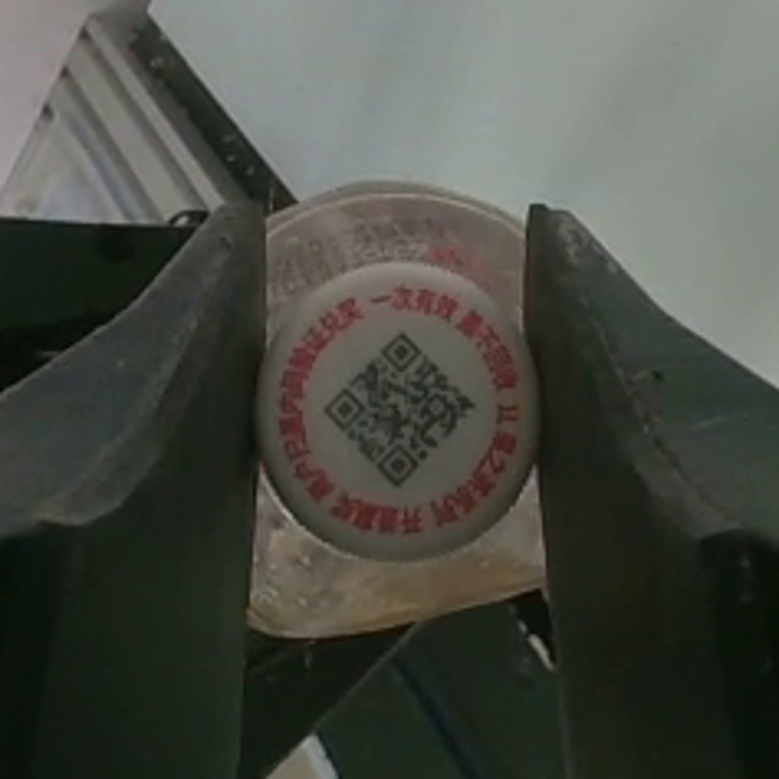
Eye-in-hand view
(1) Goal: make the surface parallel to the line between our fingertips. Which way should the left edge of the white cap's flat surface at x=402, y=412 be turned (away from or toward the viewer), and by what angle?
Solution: turn it toward the viewer by 1 deg
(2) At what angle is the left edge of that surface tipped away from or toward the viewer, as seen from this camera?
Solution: away by 2 deg
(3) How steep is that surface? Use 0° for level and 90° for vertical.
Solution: 45 deg
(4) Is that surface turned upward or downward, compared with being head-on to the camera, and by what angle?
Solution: down by 1 deg
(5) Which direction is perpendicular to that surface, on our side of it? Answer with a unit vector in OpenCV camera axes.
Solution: x=-0.05, y=0.01, z=-1.00
